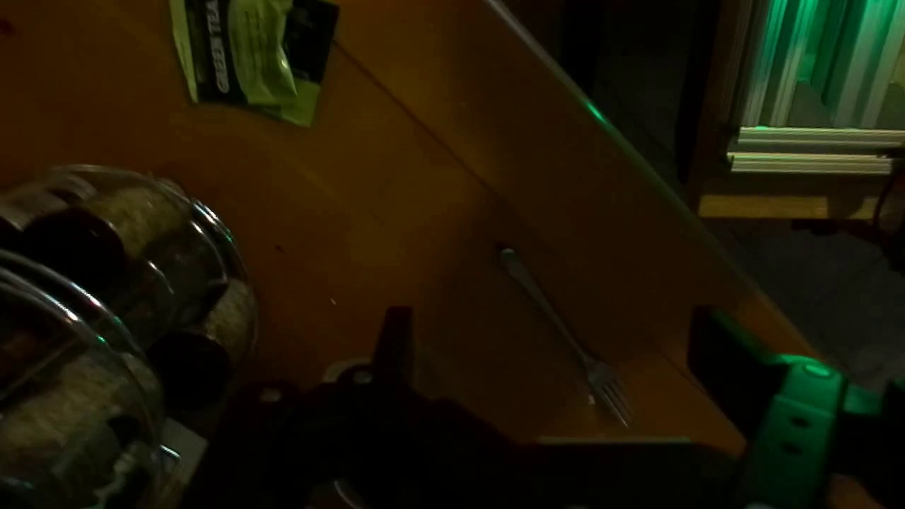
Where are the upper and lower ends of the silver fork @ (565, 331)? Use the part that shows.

(502, 249) and (634, 422)

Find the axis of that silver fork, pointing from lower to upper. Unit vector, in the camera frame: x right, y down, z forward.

(-0.60, -0.74, -0.30)

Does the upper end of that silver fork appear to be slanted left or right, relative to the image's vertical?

left

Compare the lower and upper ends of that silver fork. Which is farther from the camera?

the lower end

